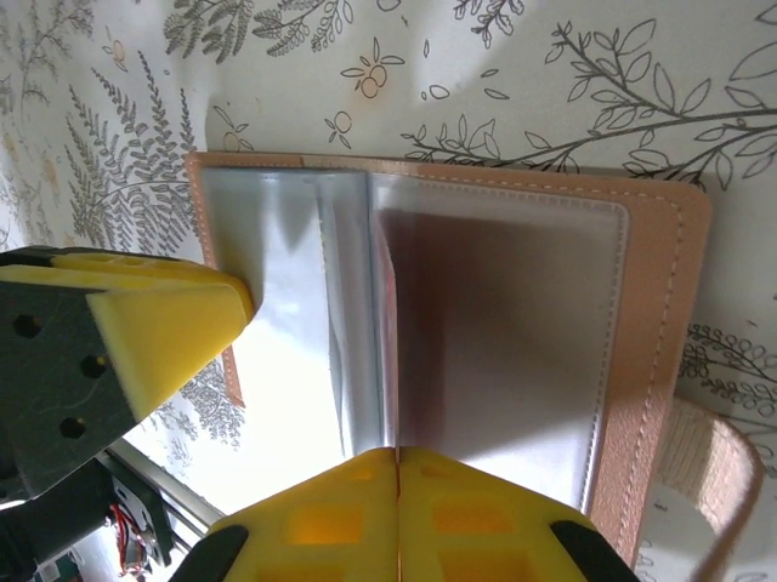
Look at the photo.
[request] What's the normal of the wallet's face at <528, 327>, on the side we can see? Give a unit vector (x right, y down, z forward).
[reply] x=-0.61, y=0.30, z=-0.73
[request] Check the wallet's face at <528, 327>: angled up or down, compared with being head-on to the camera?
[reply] Down.
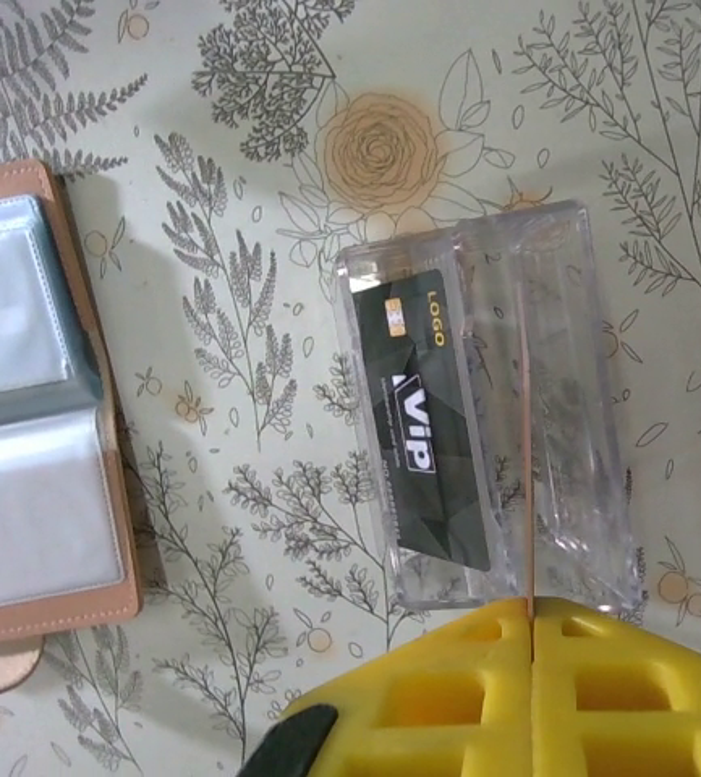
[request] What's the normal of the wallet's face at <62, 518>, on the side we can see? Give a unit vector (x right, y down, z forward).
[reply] x=-0.30, y=0.05, z=-0.95
